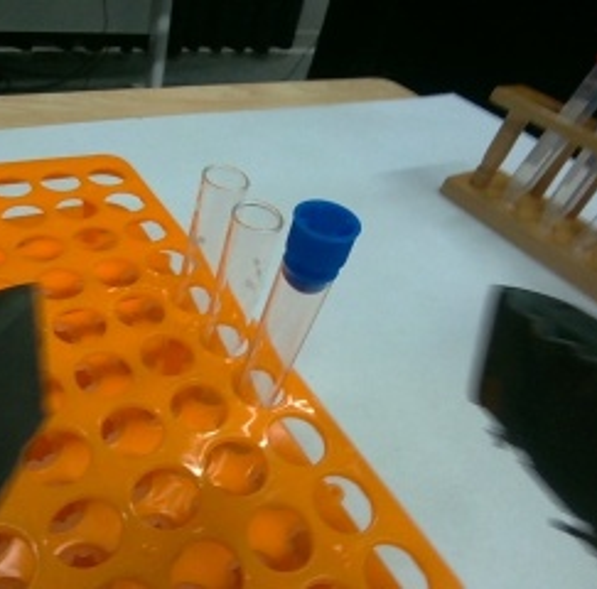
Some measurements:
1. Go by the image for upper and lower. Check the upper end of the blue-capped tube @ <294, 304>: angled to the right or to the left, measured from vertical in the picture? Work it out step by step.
Ends: upper <336, 203>; lower <252, 403>
Result: to the right
